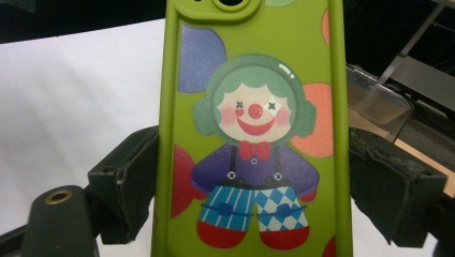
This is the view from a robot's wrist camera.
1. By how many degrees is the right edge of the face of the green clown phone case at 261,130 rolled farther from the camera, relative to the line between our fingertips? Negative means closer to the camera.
-4
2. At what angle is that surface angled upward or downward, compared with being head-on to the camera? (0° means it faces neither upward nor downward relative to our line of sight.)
6° up
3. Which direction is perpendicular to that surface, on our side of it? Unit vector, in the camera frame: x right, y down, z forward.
x=-0.05, y=-0.12, z=-0.99
